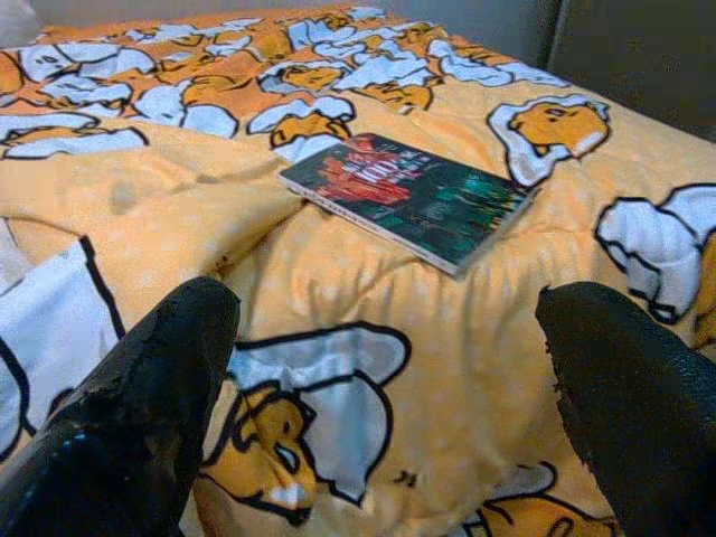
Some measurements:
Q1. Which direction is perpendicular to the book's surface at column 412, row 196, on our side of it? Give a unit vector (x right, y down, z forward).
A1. x=0.03, y=-0.74, z=-0.67

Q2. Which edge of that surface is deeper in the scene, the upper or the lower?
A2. The upper edge

